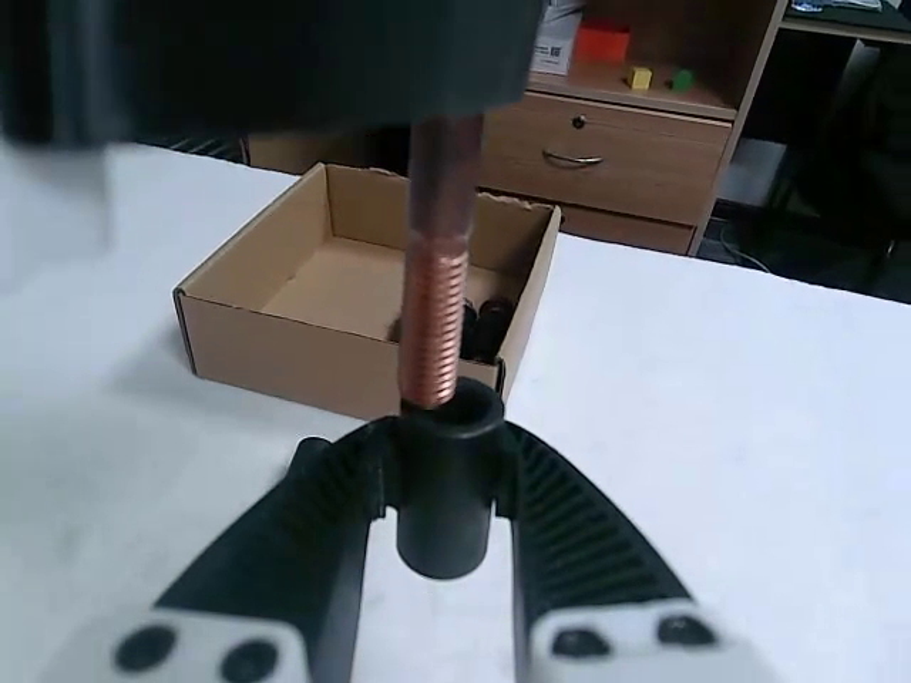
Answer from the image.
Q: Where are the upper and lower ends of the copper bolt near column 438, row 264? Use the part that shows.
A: column 451, row 113 and column 425, row 407
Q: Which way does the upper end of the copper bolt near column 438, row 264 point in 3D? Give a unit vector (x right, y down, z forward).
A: (0.09, -0.84, -0.53)
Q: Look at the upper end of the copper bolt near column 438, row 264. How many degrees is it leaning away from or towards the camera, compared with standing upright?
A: Away from the camera by 7°
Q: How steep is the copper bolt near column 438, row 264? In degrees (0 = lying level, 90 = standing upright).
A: 82°
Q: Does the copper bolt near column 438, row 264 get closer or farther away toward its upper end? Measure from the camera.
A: Closer
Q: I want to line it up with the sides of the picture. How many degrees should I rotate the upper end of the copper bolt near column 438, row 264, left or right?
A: Turn it left by 5°
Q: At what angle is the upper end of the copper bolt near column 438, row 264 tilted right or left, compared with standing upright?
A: Right by 2°
